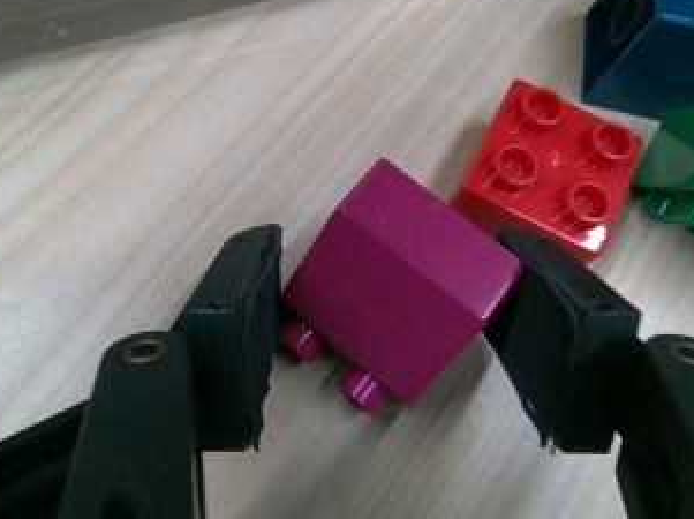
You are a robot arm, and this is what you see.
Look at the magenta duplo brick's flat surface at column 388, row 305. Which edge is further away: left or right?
left
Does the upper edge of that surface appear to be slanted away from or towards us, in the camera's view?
towards
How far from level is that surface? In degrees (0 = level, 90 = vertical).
41°
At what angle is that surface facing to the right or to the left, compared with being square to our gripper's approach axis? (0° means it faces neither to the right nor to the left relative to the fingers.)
left by 22°
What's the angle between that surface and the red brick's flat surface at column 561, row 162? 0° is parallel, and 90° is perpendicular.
40°
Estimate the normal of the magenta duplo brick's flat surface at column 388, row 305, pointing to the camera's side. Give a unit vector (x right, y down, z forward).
x=-0.37, y=0.25, z=-0.90
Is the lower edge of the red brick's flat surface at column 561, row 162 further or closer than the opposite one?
closer
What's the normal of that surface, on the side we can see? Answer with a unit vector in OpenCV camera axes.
x=0.06, y=-0.28, z=-0.96
